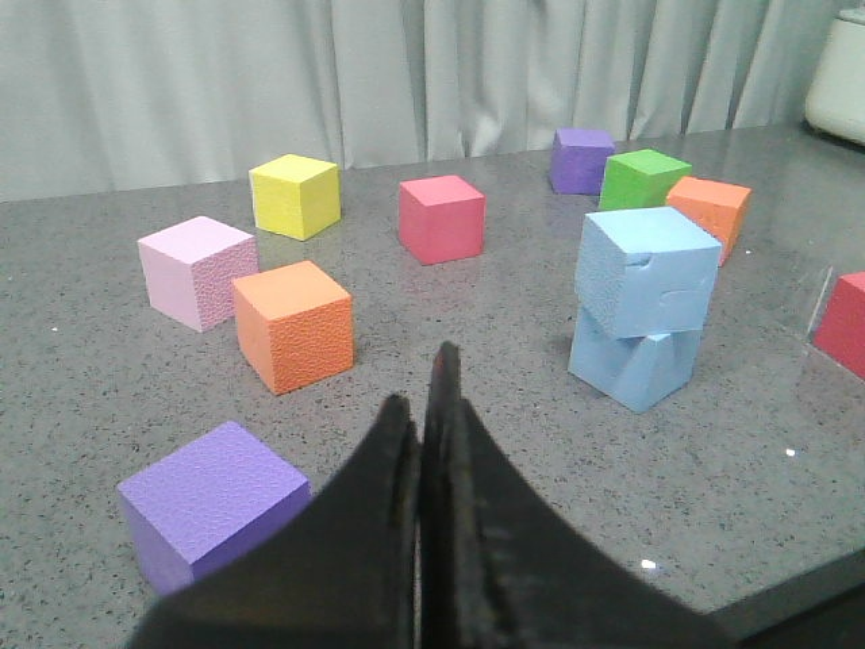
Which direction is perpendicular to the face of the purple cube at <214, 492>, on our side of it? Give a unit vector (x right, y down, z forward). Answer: (0.03, -0.83, -0.55)
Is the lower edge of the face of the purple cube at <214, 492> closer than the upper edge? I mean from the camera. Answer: yes
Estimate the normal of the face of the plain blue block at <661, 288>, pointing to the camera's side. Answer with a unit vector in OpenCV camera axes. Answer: (0.19, 0.54, -0.82)
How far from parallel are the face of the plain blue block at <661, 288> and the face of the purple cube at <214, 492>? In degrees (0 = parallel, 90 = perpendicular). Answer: 90 degrees
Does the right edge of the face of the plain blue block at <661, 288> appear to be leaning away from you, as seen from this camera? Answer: yes
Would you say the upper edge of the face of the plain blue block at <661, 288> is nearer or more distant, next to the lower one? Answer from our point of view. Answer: nearer
